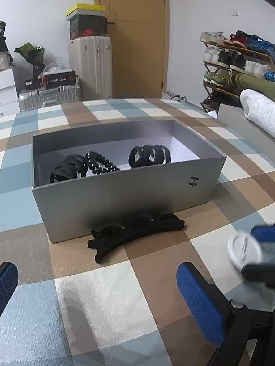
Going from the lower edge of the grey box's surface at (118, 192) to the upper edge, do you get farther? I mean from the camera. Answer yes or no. no
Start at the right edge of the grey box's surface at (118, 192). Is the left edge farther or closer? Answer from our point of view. closer
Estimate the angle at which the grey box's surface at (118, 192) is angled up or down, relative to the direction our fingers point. 30 degrees down
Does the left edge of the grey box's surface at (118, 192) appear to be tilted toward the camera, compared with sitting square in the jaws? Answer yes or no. yes
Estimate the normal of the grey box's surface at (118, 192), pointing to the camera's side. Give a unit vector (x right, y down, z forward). [0.42, 0.59, -0.69]
